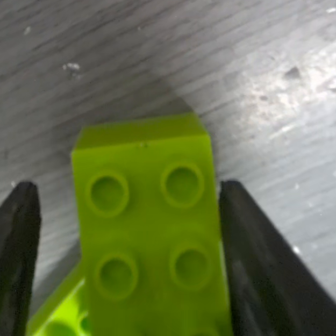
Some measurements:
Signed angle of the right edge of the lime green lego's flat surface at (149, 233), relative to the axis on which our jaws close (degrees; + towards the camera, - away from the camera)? 4
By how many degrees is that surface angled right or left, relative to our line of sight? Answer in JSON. {"direction": "right", "degrees": 1}
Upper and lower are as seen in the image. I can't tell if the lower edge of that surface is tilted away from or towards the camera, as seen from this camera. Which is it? Away
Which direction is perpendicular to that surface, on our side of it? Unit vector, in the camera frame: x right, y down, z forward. x=0.06, y=0.31, z=-0.95
